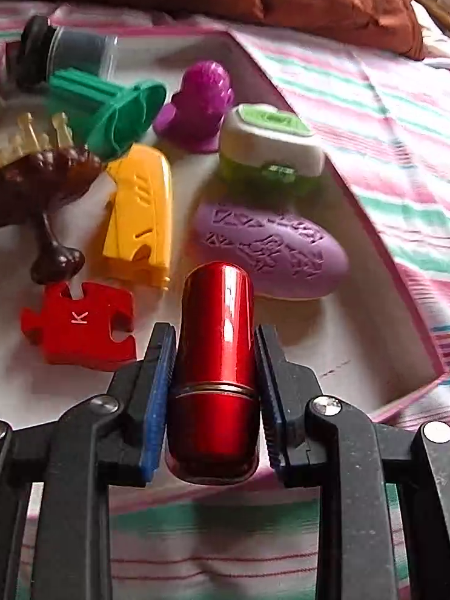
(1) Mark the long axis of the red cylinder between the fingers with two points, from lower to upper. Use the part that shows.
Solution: (x=212, y=484) and (x=217, y=262)
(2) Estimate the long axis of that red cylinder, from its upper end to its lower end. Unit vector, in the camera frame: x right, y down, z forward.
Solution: (0.00, 0.82, -0.57)
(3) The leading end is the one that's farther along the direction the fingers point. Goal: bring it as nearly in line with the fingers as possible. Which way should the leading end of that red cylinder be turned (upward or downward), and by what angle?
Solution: Turn it down by 30 degrees.
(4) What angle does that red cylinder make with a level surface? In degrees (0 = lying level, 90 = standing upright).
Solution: 8 degrees.
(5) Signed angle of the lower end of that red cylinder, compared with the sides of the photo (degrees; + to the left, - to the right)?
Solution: 1
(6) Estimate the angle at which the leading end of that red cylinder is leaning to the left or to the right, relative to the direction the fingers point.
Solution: Right by 2 degrees.
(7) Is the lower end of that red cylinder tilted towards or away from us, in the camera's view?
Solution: Towards.
